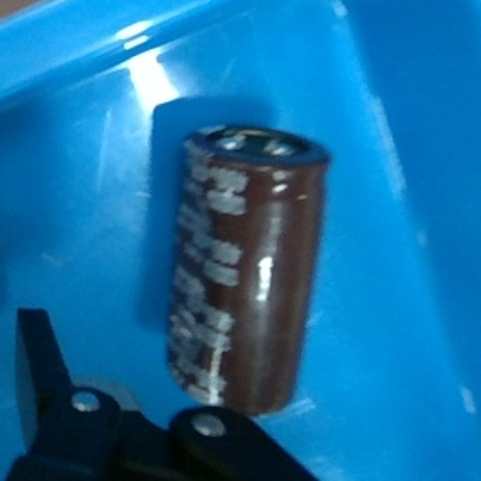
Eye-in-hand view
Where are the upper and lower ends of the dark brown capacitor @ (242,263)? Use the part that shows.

(254,126) and (228,409)

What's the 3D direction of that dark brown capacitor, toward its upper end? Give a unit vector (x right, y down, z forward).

[0.11, -0.90, -0.41]

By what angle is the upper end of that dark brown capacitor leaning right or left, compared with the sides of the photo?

5° right

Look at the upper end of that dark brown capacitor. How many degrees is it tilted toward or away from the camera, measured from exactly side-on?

27° toward the camera

